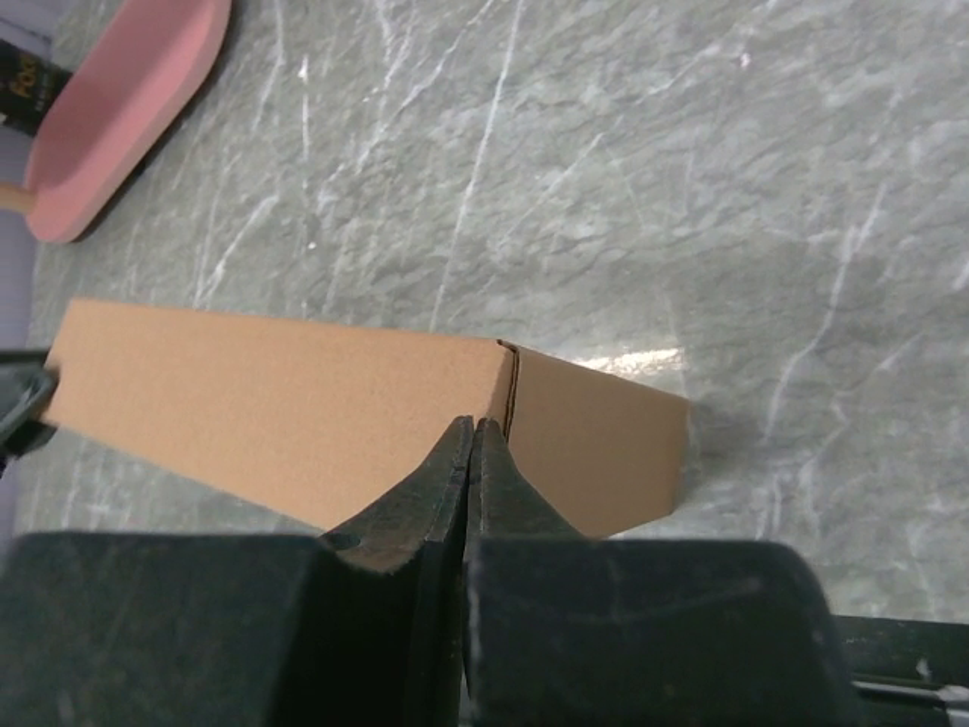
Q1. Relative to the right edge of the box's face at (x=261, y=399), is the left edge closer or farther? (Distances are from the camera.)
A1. farther

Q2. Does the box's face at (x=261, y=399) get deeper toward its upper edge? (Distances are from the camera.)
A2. yes

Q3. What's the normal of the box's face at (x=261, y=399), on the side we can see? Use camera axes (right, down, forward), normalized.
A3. [-0.52, -0.24, -0.82]

